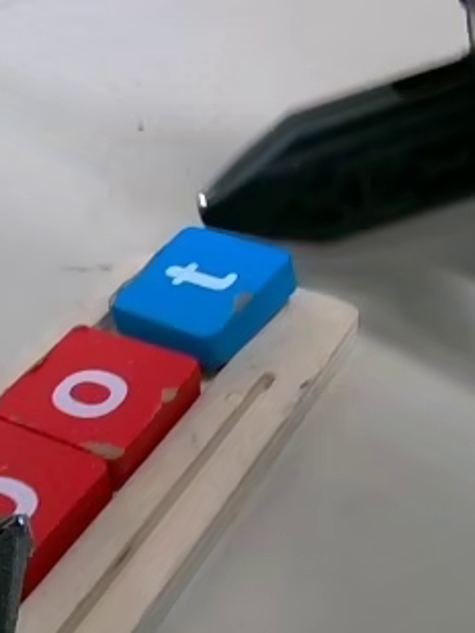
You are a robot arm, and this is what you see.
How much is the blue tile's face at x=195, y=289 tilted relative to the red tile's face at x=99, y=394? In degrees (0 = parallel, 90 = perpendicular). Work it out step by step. Normal (right, down, forward): [-0.05, -0.77, -0.64]
Other normal: [0.02, -0.79, -0.61]
Result: 5 degrees.
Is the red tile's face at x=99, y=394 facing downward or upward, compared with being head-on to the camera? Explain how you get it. Normal (right, down, forward): [0.02, -0.79, -0.61]
Result: Upward.
